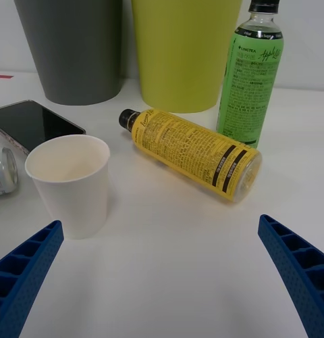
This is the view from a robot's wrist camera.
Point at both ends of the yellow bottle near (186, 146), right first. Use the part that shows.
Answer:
(253, 180) and (121, 114)
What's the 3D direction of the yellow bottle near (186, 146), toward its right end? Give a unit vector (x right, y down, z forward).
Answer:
(0.74, 0.44, -0.52)
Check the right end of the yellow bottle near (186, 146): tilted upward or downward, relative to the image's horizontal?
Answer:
down
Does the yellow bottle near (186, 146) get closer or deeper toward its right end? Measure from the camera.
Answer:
closer
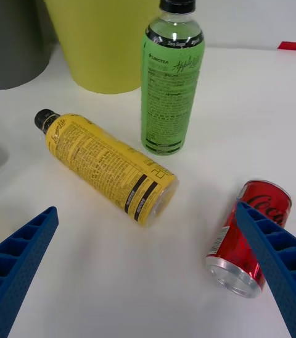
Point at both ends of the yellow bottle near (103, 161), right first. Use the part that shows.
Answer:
(165, 207) and (38, 112)
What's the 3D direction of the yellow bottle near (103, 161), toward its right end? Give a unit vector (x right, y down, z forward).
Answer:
(0.78, 0.54, -0.32)
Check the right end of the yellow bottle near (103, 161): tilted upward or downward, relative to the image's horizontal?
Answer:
down
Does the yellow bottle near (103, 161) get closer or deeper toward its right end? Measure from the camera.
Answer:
closer
